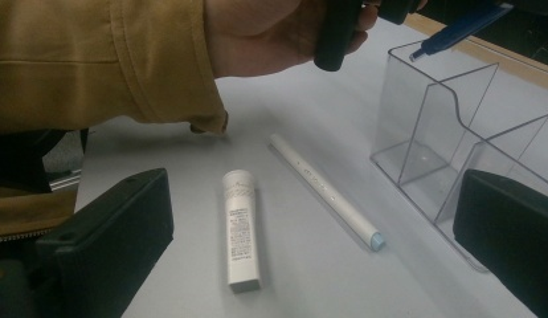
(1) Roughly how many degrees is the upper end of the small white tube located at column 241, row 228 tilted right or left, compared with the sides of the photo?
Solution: 3 degrees left
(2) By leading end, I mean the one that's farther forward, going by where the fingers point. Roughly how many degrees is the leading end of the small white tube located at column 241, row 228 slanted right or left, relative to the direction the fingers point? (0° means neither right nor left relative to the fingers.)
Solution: 9 degrees left
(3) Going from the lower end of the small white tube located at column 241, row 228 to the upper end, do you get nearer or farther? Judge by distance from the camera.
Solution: farther
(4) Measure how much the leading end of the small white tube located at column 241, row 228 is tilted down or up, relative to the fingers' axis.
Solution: 28 degrees up
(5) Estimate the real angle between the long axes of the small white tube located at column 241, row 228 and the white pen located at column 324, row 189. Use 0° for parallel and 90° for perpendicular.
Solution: 24 degrees
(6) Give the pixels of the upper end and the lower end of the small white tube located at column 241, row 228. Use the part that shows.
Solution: column 238, row 170 and column 245, row 291
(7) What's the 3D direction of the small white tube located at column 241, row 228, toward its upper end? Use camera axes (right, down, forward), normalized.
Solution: x=-0.13, y=-0.71, z=0.69
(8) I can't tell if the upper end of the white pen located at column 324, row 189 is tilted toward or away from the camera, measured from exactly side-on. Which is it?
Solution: away from the camera
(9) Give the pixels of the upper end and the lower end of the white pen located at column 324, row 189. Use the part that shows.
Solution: column 271, row 136 and column 381, row 247
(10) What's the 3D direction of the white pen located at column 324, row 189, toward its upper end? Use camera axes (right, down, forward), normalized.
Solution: x=-0.51, y=-0.56, z=0.65
